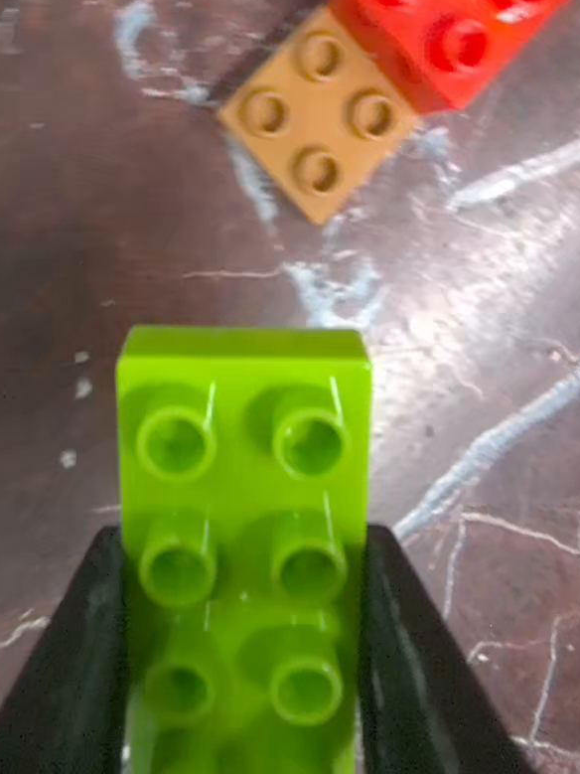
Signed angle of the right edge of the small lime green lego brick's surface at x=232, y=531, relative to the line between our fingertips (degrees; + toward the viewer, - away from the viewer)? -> 1
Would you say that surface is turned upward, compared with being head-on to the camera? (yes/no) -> no
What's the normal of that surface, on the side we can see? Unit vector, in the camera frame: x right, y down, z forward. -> (0.06, 0.39, -0.92)
